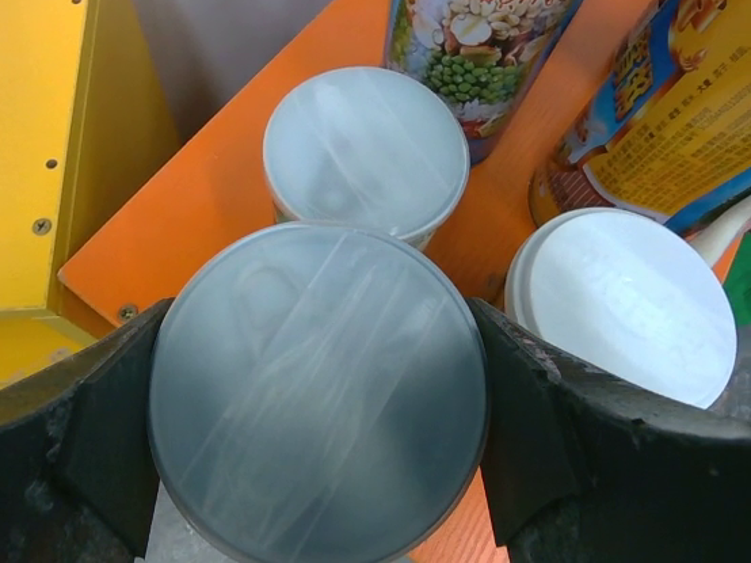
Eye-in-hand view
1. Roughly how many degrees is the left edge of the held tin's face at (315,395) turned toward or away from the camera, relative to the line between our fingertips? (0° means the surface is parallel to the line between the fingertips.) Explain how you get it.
Normal (right, down, forward): x=0.12, y=-0.21, z=-0.97
Line between the fingertips: x=1.00, y=-0.01, z=0.09
Result: 2 deg toward the camera
